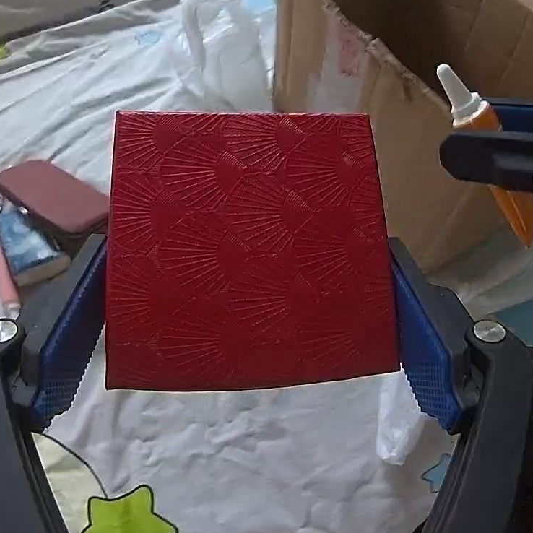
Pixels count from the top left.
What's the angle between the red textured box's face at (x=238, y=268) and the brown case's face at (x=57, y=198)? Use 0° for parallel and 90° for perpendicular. 42 deg
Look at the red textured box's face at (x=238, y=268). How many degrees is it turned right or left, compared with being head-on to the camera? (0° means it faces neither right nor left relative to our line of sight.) 6 deg right
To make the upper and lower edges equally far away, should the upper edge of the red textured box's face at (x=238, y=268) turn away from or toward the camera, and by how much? turn it 7 deg toward the camera
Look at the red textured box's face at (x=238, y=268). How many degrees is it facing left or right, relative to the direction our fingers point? 7 deg right
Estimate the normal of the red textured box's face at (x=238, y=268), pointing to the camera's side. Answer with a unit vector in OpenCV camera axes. [0.16, -0.13, -0.98]
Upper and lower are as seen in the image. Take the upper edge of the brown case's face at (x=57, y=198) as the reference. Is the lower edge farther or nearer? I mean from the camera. nearer
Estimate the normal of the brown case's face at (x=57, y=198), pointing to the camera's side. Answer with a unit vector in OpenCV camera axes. [0.23, -0.75, -0.62]
